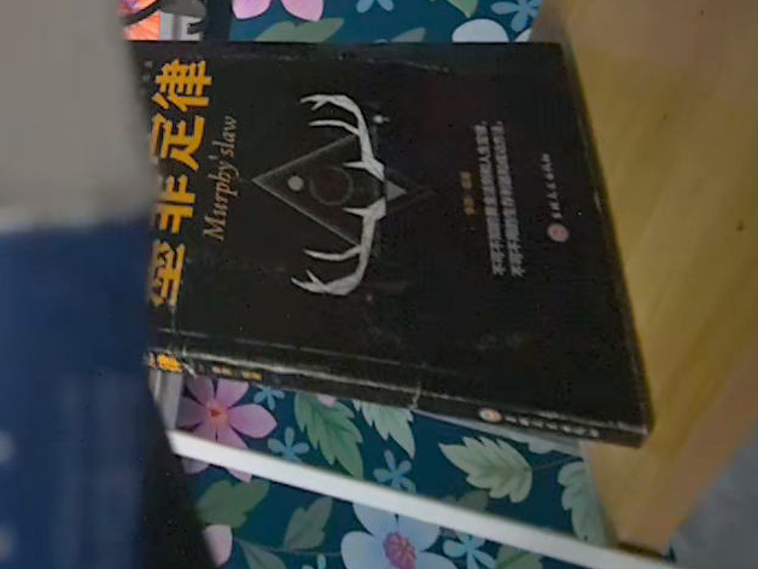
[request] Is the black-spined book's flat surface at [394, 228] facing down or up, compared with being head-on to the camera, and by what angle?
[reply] 32 deg up.
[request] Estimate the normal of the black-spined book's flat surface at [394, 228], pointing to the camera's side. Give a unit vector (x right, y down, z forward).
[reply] (-0.02, -0.48, -0.88)
